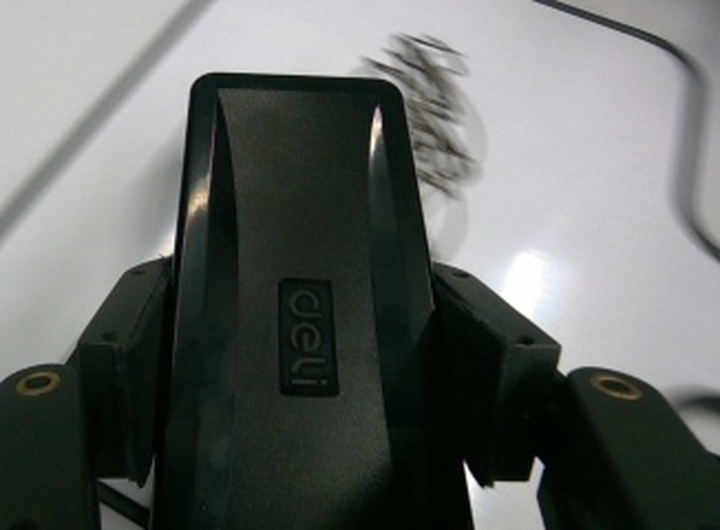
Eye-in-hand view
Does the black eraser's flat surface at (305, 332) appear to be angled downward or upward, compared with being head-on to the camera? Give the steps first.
Normal (right, down, forward): [0.25, -0.41, -0.88]
Result: Upward.
